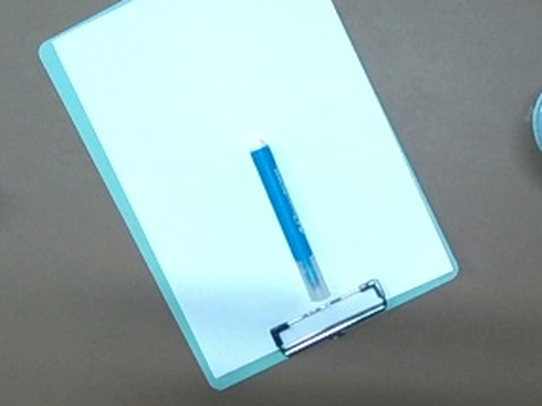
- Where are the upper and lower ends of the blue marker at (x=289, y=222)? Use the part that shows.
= (x=257, y=144) and (x=321, y=300)
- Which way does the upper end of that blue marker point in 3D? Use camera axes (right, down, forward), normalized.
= x=-0.38, y=-0.92, z=-0.06
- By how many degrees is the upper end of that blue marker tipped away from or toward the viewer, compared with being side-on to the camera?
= toward by 6°
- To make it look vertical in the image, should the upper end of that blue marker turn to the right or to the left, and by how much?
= turn it right by 22°
